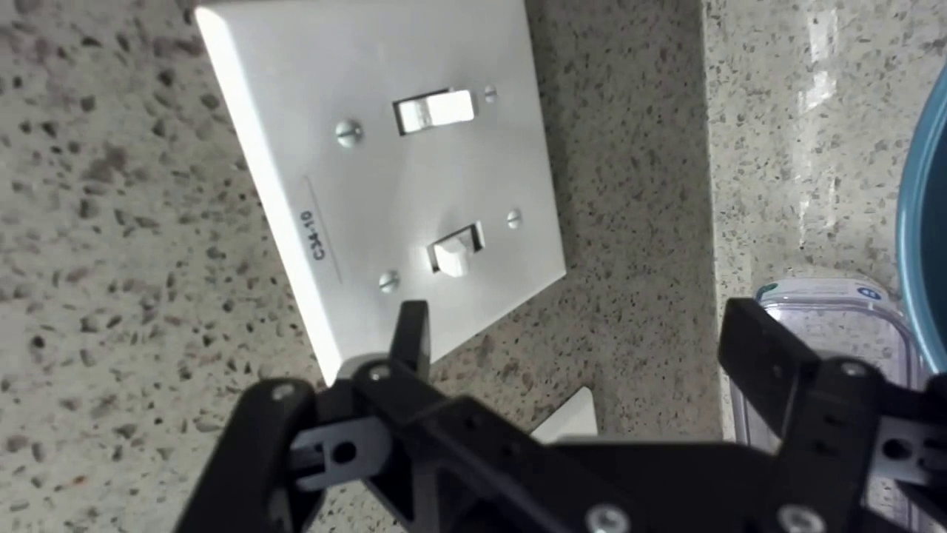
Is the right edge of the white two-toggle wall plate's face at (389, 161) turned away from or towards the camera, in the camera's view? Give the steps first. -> Normal (right, down, forward): x=0.71, y=0.11, z=-0.70
Result: Away.
